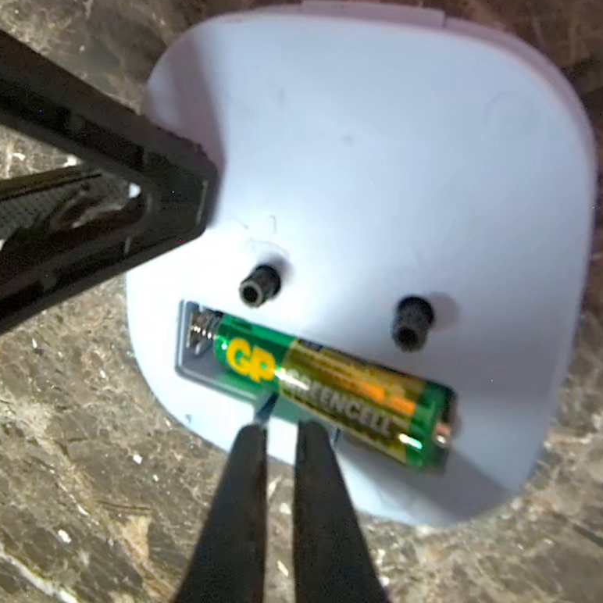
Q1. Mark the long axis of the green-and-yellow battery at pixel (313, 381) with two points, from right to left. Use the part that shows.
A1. (450, 442) and (189, 325)

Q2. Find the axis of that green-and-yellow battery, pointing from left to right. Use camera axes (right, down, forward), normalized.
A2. x=0.90, y=0.30, z=-0.33

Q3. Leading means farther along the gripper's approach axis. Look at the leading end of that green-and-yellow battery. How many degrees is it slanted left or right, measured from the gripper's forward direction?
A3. 62 degrees left.

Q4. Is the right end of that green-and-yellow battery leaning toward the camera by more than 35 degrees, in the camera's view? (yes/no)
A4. No.

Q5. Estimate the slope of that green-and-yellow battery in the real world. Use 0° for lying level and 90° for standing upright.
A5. 5 degrees.

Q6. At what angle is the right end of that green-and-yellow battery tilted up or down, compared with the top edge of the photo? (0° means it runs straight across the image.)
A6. 24 degrees down.

